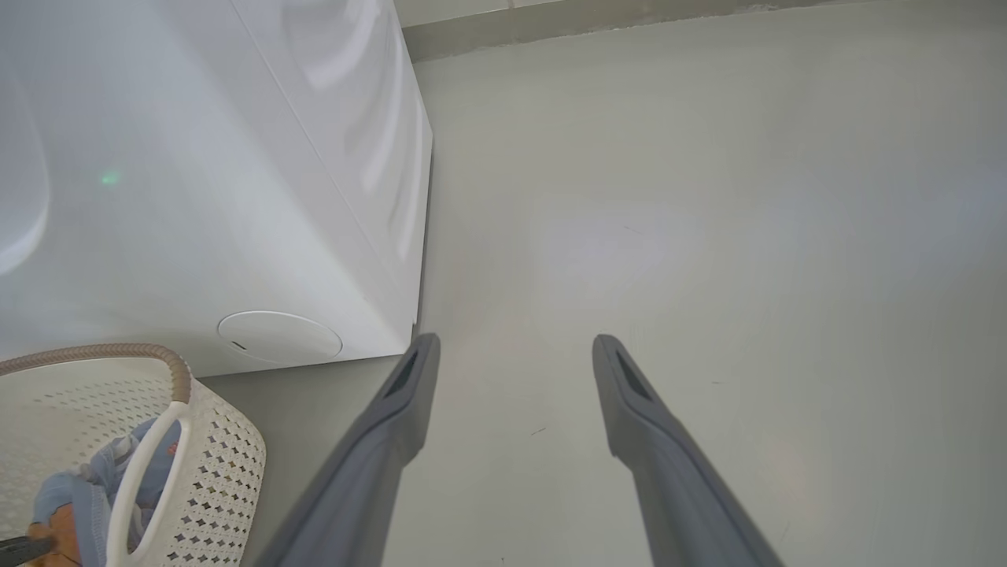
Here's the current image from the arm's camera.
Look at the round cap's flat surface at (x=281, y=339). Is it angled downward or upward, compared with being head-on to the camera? downward
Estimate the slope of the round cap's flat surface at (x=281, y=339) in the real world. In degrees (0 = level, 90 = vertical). 90°
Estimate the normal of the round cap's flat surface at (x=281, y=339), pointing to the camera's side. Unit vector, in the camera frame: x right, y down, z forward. (0.06, 0.81, -0.59)
